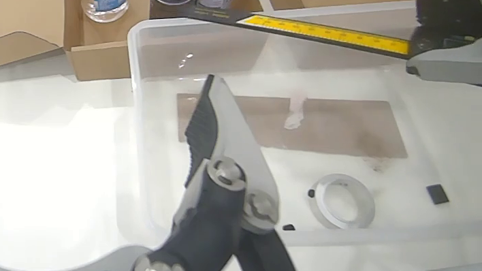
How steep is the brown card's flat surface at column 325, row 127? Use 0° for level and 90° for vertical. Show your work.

Normal (right, down, forward): [0.26, -0.39, -0.88]
Up: [0.25, -0.39, -0.89]
Result: 0 degrees

